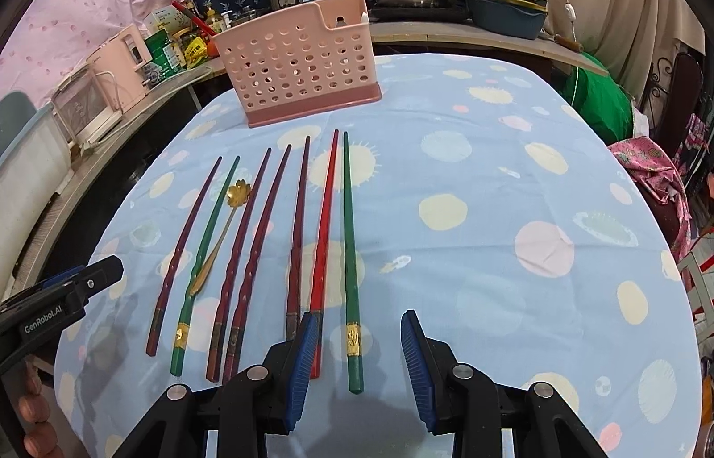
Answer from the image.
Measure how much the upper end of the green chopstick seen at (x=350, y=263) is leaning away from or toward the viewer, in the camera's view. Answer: Away from the viewer by 44°
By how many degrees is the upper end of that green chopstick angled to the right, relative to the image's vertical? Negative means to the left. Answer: -2
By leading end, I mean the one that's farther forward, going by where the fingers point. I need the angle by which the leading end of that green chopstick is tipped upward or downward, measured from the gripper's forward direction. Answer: Upward by 39°
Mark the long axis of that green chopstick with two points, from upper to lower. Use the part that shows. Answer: (x=345, y=131) and (x=356, y=394)
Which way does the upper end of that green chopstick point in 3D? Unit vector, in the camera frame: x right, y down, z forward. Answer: x=-0.05, y=-0.76, z=0.65
